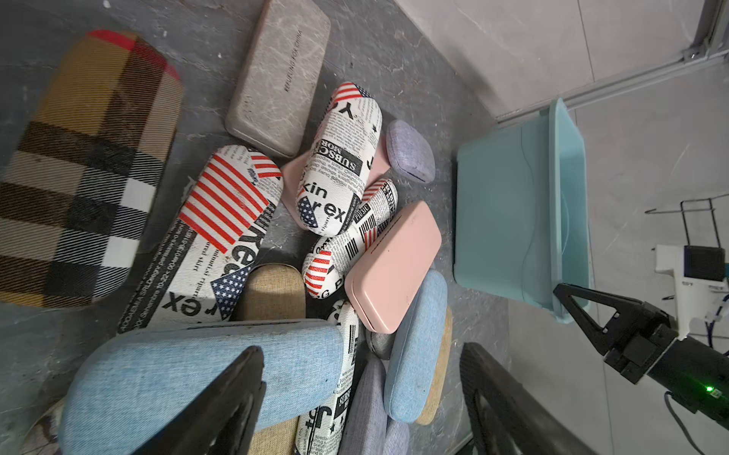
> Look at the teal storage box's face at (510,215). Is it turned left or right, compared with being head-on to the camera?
Left.
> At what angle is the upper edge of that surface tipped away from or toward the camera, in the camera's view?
Away from the camera by 7°.
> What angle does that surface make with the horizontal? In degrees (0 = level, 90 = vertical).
78°.
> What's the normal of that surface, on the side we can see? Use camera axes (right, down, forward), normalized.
[-0.85, -0.08, -0.53]
